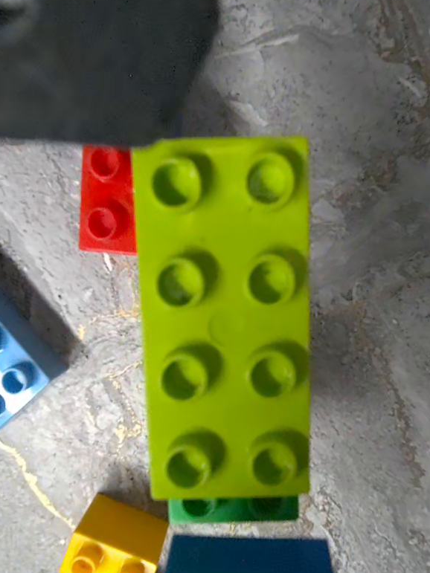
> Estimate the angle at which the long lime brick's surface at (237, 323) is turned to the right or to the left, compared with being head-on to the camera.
0°.
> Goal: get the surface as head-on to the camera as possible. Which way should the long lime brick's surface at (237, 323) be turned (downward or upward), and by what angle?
Turn it 7° up.
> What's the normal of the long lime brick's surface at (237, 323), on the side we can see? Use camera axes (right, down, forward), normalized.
[-0.05, 0.06, -1.00]
